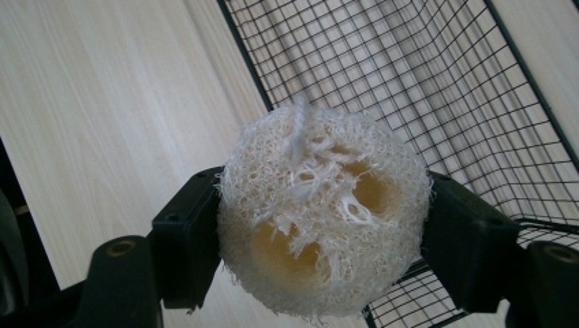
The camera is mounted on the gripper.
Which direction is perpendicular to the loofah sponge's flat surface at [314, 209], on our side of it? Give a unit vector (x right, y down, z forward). (0.00, 0.17, -0.99)
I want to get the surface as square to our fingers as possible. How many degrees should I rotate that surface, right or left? turn it 1 deg right
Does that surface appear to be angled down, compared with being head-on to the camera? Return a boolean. true
